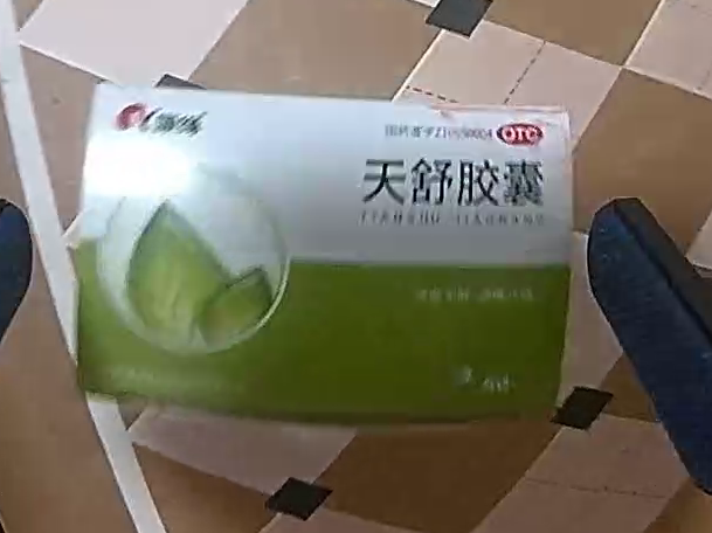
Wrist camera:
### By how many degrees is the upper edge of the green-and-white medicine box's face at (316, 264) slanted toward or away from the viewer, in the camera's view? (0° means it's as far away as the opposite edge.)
5° toward the viewer

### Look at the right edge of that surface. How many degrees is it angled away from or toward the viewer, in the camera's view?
0°

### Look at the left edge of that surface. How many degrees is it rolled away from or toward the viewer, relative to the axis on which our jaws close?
1° away from the viewer

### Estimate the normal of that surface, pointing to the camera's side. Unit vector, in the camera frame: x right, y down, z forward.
[0.06, 0.09, -0.99]

